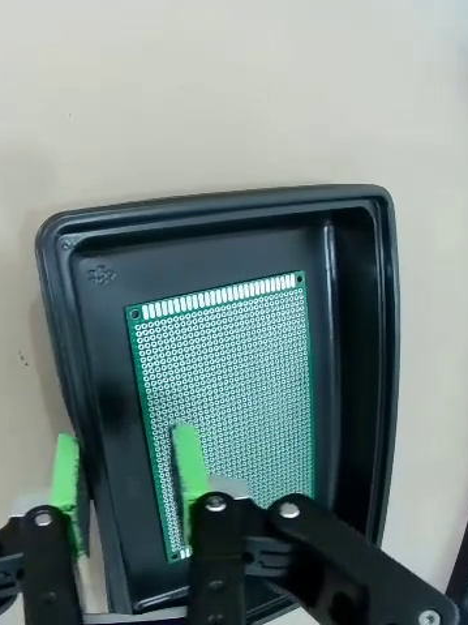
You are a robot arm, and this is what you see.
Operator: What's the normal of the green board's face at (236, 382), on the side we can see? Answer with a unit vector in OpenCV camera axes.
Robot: [0.50, 0.15, -0.85]
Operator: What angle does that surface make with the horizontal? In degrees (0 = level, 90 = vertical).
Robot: 1 degree
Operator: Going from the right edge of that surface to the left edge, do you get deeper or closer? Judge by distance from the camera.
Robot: closer
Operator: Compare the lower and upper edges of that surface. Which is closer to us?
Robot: upper
